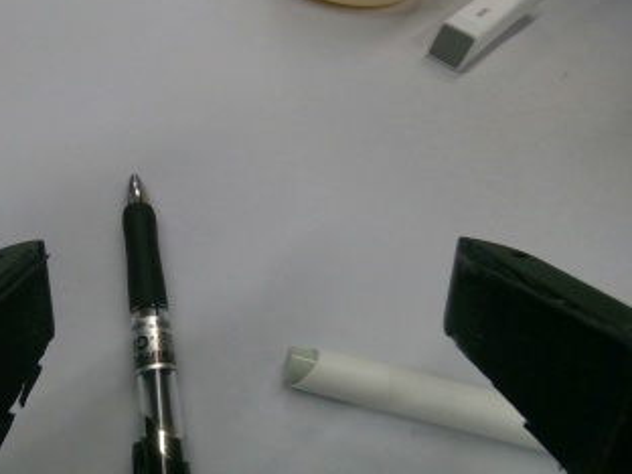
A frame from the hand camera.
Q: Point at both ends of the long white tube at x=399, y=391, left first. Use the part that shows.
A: x=284, y=362 and x=545, y=428
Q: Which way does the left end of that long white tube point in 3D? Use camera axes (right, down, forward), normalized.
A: (-0.96, -0.23, -0.17)
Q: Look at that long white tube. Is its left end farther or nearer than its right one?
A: Nearer.
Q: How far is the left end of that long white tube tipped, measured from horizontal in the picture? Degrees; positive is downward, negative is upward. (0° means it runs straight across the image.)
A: -14
